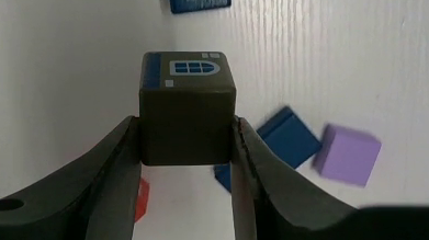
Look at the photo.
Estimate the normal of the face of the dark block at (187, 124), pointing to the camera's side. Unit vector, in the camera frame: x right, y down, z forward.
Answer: (0.09, 0.51, -0.86)
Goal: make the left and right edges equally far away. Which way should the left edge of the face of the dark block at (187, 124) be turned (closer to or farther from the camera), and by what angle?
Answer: turn it farther from the camera by 2 deg
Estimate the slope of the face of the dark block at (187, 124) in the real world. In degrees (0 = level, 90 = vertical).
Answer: 10 deg
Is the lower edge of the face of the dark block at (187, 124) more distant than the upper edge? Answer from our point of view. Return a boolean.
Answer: true
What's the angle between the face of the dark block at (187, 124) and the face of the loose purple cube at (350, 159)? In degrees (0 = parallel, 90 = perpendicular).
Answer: 13 deg
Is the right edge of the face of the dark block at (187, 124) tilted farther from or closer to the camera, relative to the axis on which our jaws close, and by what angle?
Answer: farther from the camera by 4 deg
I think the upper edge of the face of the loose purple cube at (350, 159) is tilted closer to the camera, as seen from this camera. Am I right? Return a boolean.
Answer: true
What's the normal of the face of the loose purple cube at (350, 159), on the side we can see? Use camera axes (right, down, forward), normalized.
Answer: (0.05, 0.30, -0.95)
